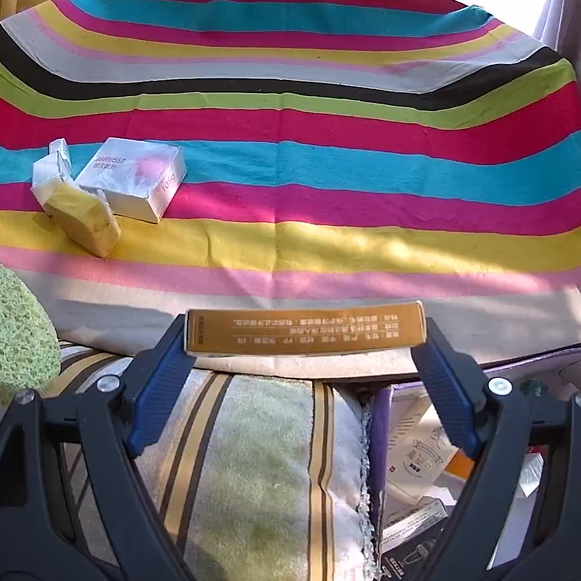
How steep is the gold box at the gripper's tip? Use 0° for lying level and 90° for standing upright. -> 6°
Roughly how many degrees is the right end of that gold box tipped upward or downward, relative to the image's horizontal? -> 3° up
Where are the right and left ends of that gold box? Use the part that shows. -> 426,322 and 183,334
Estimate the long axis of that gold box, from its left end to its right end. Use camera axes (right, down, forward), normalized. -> (1.00, -0.05, -0.03)
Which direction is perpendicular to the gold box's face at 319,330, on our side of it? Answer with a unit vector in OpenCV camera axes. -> (-0.04, -0.31, -0.95)
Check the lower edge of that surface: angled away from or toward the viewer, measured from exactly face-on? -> toward
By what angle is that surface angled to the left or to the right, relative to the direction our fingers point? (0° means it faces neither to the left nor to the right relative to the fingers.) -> 0°
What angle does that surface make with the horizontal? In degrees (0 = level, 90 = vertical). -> 10°
